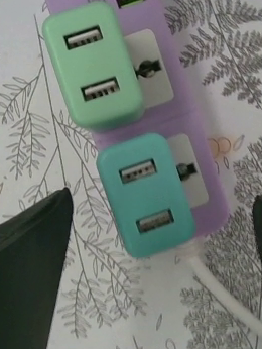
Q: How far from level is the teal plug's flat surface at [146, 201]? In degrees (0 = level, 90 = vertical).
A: 6 deg
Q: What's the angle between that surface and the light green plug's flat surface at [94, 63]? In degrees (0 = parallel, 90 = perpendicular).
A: 7 deg
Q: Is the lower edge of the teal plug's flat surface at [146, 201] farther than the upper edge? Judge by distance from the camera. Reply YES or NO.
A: YES
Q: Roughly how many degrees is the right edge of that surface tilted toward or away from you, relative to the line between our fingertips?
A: 5 deg away from me
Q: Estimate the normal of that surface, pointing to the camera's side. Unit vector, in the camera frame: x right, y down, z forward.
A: x=0.00, y=0.18, z=-0.98
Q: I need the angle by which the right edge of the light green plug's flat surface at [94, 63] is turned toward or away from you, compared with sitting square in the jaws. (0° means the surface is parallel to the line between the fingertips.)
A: 3 deg away from me
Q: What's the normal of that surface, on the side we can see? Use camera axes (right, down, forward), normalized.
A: x=-0.03, y=0.07, z=-1.00
